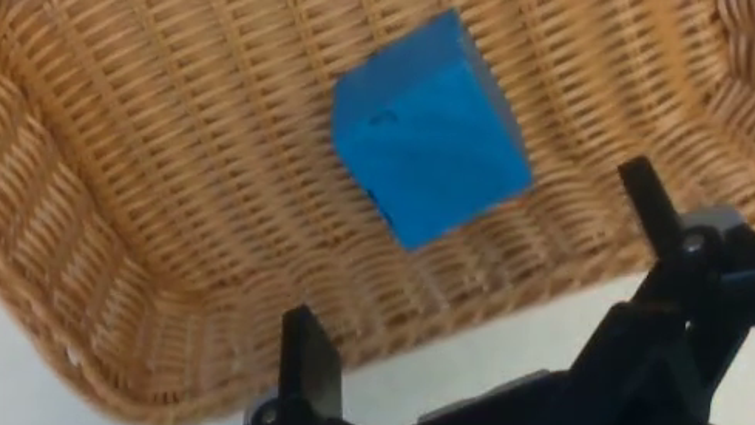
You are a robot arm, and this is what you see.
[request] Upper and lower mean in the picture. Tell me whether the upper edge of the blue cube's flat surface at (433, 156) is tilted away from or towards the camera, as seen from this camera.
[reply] towards the camera
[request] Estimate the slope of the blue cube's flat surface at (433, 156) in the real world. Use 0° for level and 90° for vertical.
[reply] 3°
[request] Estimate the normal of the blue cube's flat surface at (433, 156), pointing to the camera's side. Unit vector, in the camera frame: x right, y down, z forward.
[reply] x=0.02, y=0.52, z=-0.86
